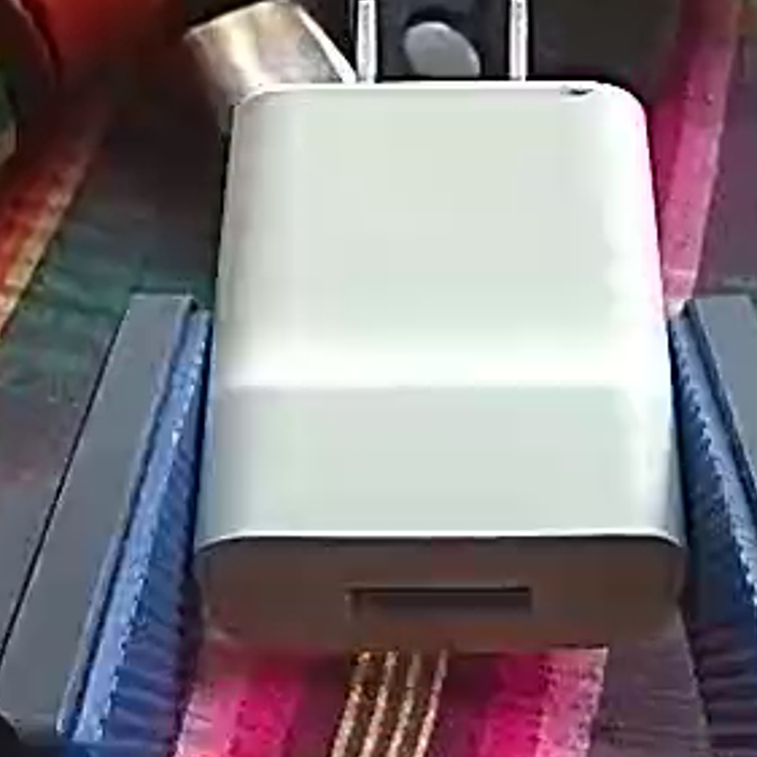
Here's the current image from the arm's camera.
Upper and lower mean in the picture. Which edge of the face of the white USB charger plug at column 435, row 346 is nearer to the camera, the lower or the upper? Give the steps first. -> Normal (right, down, forward): x=-0.04, y=-0.47, z=-0.88
Result: Lower.
